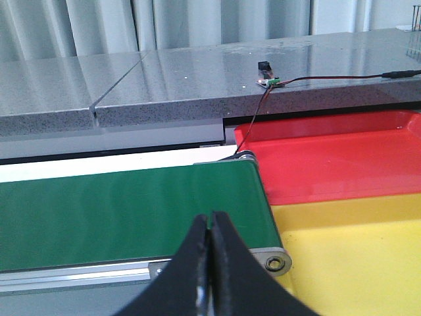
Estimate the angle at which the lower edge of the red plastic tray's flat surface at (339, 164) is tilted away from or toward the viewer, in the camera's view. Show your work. Normal (right, down, forward): (-0.09, -0.88, -0.47)
Result: 61° toward
